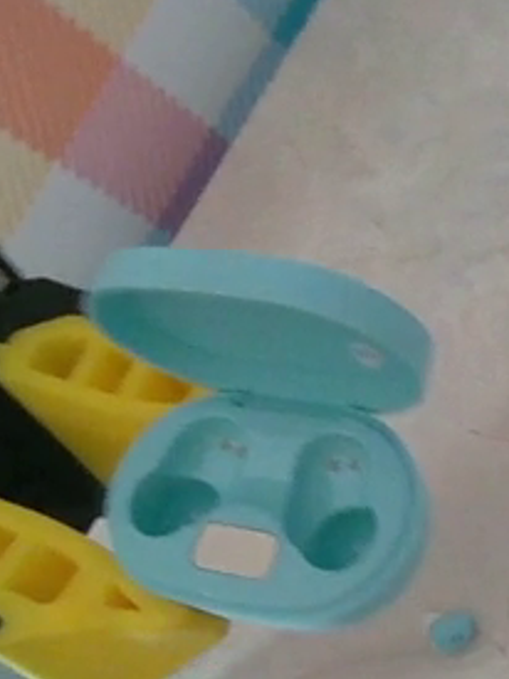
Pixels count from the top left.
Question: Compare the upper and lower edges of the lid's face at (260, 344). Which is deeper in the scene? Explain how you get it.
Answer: Normal (right, down, forward): [-0.34, 0.84, -0.42]
Result: Lower.

